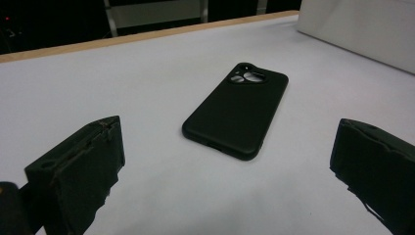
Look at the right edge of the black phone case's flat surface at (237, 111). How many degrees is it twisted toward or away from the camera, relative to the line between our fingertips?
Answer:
Away by 2 degrees.
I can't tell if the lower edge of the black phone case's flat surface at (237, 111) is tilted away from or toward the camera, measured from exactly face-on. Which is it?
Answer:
Toward.
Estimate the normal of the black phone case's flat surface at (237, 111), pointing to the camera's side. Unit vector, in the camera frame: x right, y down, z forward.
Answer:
x=0.04, y=-0.76, z=-0.65
